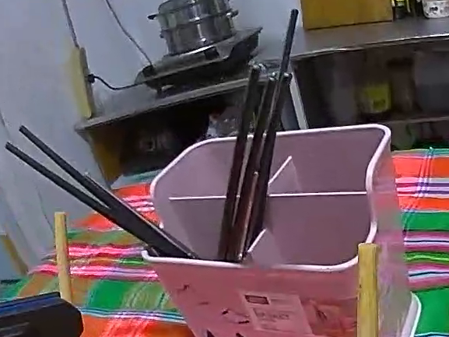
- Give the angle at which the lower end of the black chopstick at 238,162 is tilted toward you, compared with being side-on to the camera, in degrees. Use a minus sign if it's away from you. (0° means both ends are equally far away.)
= -44
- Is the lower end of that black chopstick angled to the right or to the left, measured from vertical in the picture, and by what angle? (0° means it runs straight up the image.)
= 11° left
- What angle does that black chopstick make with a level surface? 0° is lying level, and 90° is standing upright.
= 57°
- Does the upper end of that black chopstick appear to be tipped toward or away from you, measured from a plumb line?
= toward
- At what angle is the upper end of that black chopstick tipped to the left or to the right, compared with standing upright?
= 24° right
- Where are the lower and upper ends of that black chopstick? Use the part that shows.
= 221,260 and 258,65
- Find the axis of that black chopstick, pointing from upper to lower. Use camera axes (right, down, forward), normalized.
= (-0.11, 0.73, 0.67)
